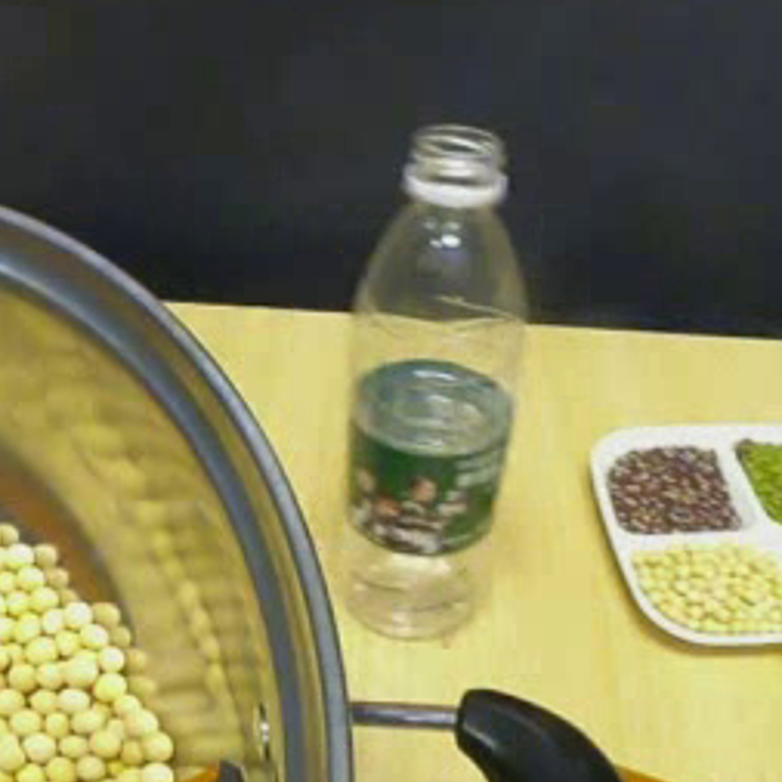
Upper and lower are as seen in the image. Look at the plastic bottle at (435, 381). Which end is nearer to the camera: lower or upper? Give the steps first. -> Ends: upper (458, 126); lower (409, 636)
Axis, lower to upper (right, down, forward): [0.06, -0.90, -0.44]
Result: upper
